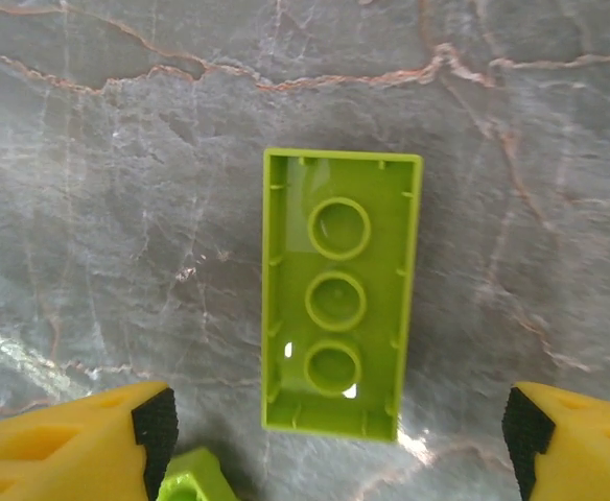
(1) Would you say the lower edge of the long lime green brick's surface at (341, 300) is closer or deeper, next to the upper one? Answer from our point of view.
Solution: deeper
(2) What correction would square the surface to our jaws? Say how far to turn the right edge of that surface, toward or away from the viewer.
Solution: turn it away from the viewer by 6 degrees
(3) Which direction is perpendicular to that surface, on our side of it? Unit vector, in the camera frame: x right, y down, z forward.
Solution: (-0.19, 0.20, -0.96)
